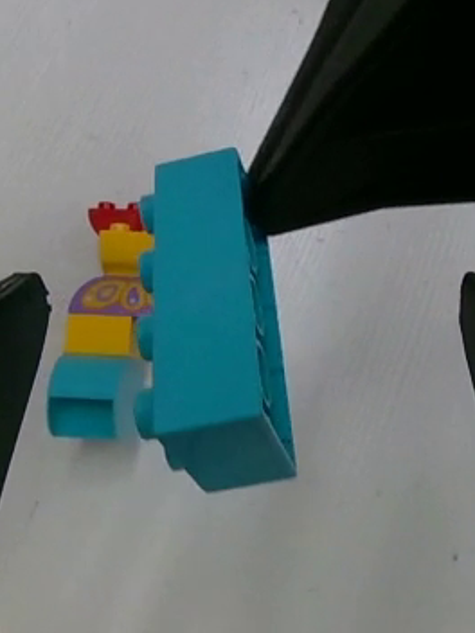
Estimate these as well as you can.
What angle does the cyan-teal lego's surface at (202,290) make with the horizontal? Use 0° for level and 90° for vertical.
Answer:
28°
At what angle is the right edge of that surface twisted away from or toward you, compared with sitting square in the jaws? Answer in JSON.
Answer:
{"direction": "toward", "degrees": 11}
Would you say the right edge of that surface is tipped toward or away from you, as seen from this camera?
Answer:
toward
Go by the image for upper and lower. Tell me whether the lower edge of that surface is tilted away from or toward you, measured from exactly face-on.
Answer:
toward
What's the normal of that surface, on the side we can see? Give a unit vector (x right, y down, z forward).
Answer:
[-0.25, -0.52, -0.82]
